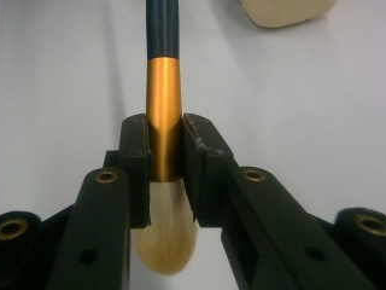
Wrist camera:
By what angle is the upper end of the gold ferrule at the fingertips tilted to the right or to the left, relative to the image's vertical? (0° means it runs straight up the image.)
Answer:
1 degree to the left
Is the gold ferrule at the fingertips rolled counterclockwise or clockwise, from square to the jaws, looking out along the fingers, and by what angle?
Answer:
1 degree counterclockwise
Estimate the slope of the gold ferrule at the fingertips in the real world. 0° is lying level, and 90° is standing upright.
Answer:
25 degrees
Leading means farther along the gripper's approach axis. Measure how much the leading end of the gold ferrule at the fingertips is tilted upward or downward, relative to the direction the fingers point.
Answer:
69 degrees upward
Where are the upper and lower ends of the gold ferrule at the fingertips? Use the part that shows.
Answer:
163,57 and 166,180
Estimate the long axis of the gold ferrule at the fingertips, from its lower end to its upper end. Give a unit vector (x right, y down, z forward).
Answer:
(-0.03, -1.00, 0.05)
